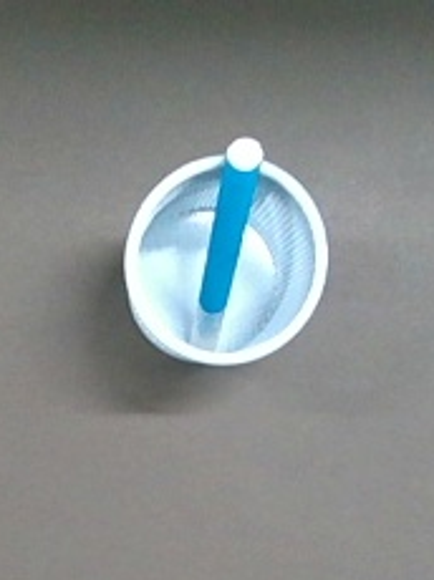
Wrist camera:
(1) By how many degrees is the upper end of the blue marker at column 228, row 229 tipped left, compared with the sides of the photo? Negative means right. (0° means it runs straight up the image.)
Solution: -12
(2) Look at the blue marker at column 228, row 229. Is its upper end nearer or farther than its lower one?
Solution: Nearer.
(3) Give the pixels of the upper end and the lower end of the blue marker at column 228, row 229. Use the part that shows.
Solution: column 248, row 139 and column 210, row 314
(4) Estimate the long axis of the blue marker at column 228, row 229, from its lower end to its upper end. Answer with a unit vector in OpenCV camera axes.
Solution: (0.13, -0.65, -0.75)
